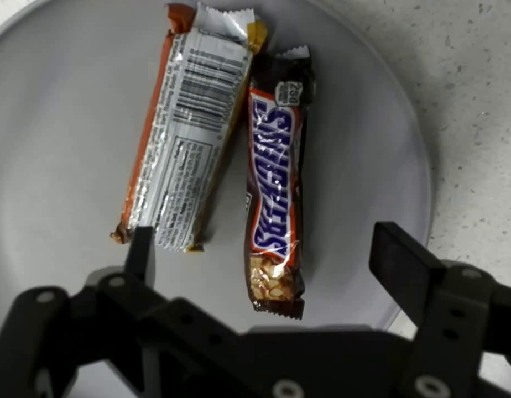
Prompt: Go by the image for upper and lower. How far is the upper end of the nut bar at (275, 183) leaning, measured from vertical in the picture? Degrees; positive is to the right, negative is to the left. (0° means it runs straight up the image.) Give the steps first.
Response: Ends: upper (277, 48); lower (273, 316)
Result: 1

